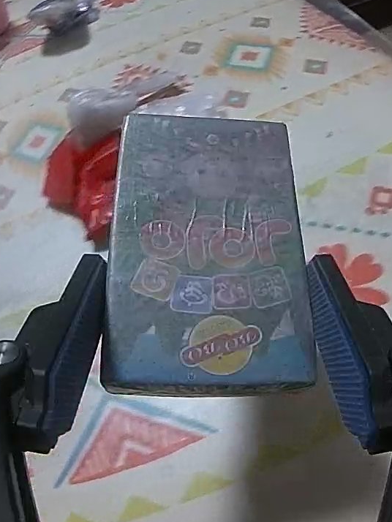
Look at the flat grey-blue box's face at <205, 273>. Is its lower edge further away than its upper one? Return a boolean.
False

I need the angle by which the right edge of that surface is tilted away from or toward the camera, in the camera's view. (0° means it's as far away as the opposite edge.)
5° away.

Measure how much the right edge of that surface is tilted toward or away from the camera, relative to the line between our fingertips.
4° away.

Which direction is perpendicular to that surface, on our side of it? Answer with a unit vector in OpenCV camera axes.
x=0.06, y=-0.37, z=-0.93

